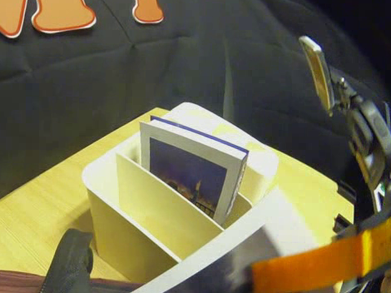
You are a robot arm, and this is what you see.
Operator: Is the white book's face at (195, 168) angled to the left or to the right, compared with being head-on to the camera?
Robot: to the left
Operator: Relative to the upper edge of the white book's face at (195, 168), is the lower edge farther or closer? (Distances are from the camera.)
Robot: farther
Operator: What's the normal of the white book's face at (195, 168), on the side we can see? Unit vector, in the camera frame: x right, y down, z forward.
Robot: [-0.47, 0.41, -0.78]
